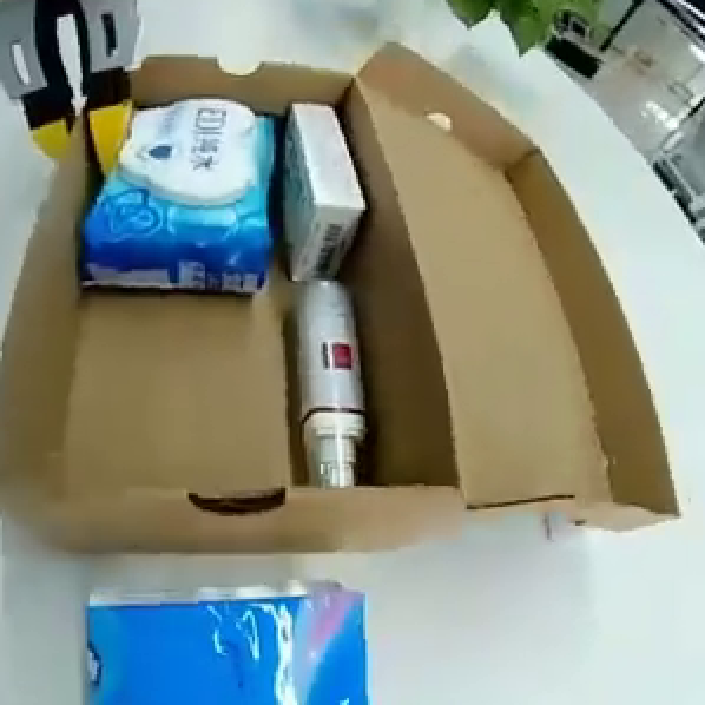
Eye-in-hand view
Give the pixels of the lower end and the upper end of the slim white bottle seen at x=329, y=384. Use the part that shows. x=334, y=487 and x=322, y=281
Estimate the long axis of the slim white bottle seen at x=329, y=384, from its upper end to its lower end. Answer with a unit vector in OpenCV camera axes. (0.07, 0.87, -0.49)
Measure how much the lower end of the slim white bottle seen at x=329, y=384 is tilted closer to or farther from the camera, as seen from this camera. 27° closer to the camera
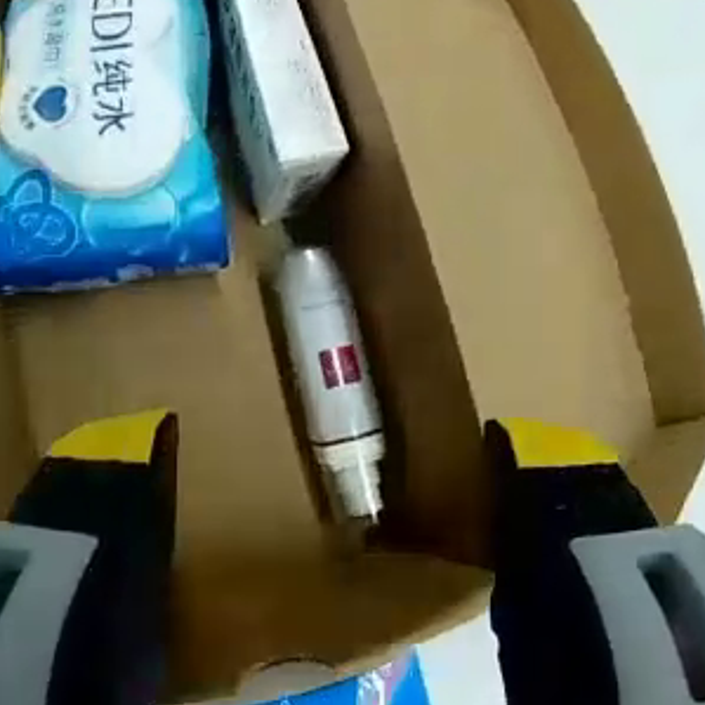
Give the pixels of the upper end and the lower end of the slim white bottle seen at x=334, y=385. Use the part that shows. x=300, y=248 and x=369, y=520
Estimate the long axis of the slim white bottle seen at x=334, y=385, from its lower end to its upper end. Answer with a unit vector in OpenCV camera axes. (-0.25, -0.97, -0.03)
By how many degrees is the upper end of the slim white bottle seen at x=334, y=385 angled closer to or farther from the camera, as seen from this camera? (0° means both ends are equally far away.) 5° closer to the camera
